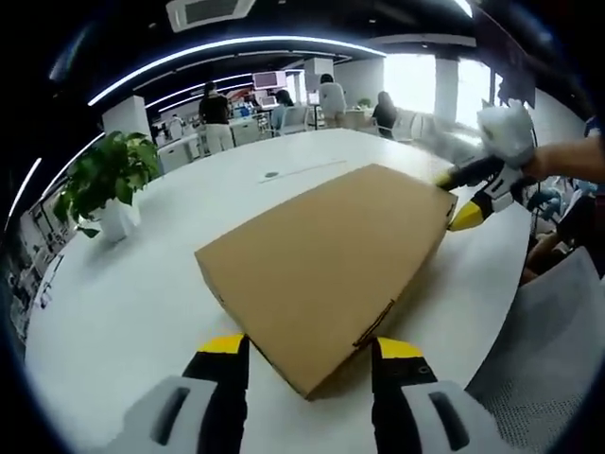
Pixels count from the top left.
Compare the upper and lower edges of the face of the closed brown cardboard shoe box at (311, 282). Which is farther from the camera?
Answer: The upper edge.
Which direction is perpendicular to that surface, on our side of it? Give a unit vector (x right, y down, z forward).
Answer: (-0.07, -0.77, -0.63)
